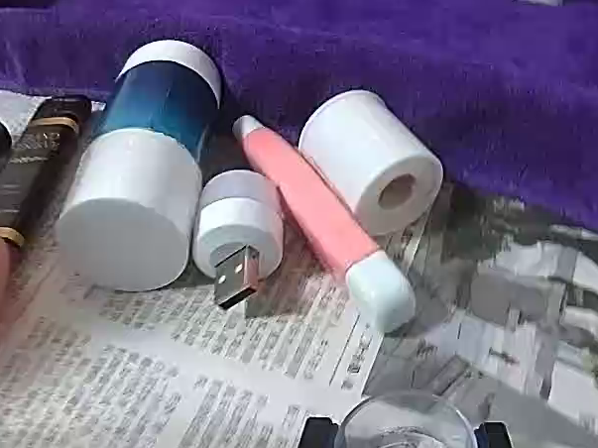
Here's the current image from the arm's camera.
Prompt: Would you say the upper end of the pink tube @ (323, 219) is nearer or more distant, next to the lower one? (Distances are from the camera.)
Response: More distant

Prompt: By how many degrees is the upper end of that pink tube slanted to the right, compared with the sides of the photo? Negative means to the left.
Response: -38

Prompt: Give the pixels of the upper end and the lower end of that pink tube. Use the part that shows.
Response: (243, 117) and (404, 322)

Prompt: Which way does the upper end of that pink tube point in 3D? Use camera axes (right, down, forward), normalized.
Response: x=-0.46, y=-0.61, z=0.64

